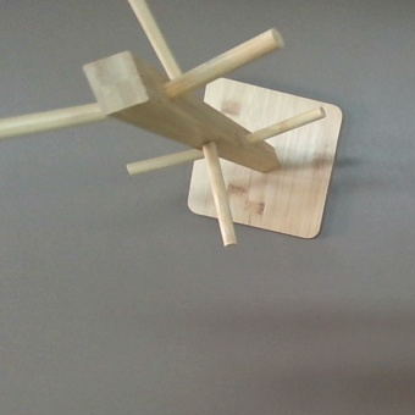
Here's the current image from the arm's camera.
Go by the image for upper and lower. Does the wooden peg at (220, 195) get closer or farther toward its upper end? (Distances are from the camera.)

farther

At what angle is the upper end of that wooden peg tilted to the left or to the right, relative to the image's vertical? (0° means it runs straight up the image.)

12 deg to the left

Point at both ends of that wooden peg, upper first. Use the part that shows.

(209, 142) and (231, 245)

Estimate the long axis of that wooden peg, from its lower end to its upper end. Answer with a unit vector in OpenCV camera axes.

(-0.15, -0.89, 0.43)

